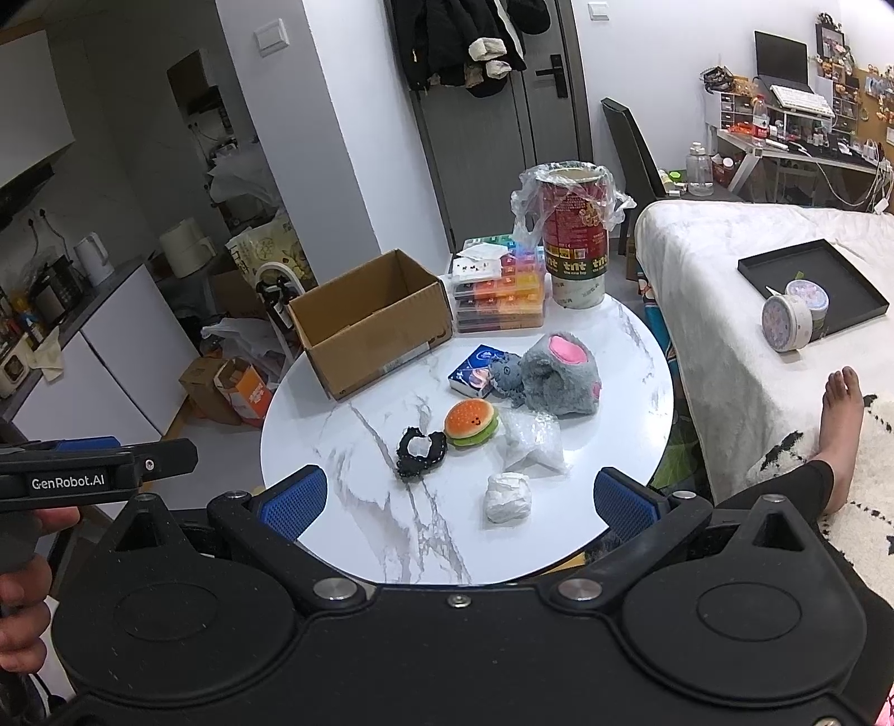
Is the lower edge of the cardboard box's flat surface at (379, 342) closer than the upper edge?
No.

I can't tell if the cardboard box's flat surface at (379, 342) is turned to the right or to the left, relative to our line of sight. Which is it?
Right.

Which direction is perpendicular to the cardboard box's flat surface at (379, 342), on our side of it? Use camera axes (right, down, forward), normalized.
x=0.46, y=0.42, z=-0.78

